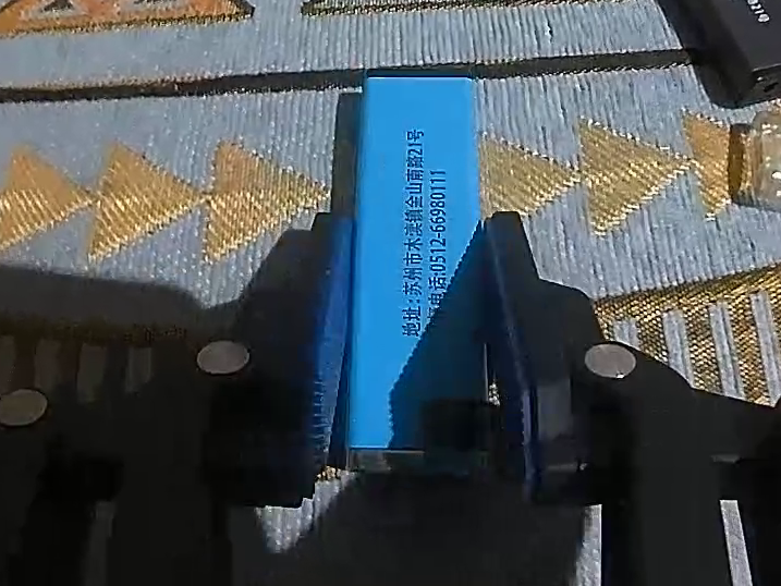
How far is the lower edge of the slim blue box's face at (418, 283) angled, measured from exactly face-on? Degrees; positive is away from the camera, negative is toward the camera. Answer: -22
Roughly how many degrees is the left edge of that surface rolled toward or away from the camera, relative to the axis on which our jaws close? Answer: 1° toward.
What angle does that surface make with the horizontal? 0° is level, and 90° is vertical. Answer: 4°.
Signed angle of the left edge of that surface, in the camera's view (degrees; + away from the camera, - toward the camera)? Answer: -2
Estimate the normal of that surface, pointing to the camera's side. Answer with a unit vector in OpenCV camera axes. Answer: x=0.00, y=-0.36, z=-0.93
